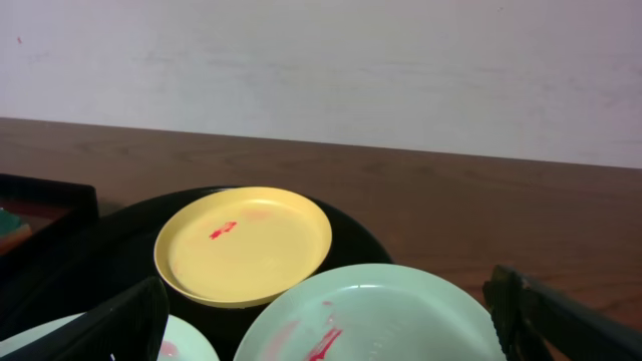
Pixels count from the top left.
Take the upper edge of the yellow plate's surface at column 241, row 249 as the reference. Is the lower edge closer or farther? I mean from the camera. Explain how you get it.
Normal (right, down, forward): [0.03, -0.86, -0.51]
Result: closer

